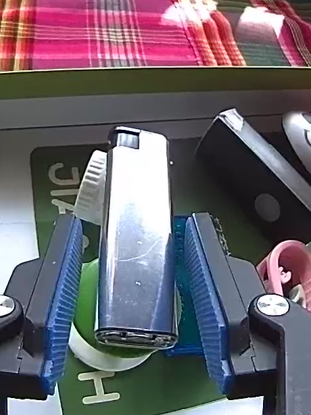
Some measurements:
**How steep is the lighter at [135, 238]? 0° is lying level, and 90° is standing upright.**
5 degrees

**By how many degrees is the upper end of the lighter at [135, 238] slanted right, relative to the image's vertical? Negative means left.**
0

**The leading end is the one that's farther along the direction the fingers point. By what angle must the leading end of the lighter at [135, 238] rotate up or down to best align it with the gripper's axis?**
Turn it 28 degrees down

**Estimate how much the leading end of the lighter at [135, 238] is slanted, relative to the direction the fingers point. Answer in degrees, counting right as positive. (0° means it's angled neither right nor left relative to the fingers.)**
1

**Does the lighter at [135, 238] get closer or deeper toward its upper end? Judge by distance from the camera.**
Deeper

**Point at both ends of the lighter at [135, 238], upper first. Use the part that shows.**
[135, 126] and [135, 348]

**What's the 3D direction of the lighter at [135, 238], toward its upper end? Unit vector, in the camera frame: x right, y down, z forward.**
[-0.03, -0.82, 0.57]

